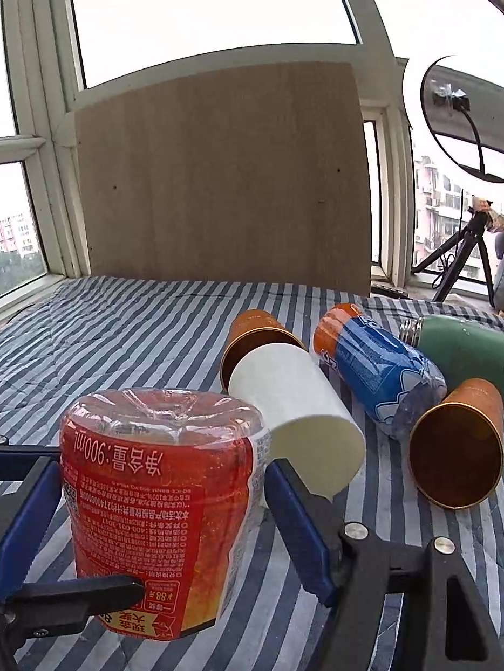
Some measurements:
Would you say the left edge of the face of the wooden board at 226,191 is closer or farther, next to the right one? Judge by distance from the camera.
farther
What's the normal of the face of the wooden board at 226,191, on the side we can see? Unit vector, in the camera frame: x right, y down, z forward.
x=-0.25, y=0.32, z=-0.91
